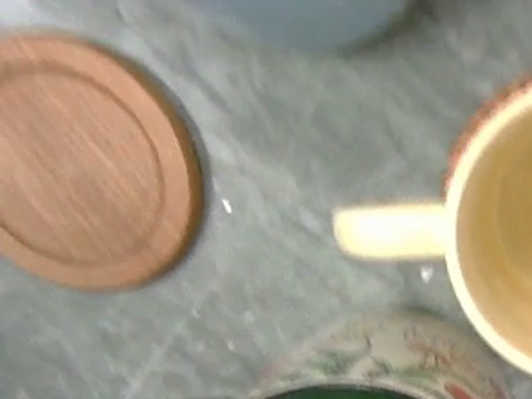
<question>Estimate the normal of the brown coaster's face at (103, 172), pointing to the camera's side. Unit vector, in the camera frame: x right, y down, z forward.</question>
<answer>(-0.37, 0.08, -0.93)</answer>
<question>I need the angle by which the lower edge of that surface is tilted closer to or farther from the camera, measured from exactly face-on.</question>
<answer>farther by 5 degrees</answer>
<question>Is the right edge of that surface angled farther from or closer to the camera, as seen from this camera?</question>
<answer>closer</answer>
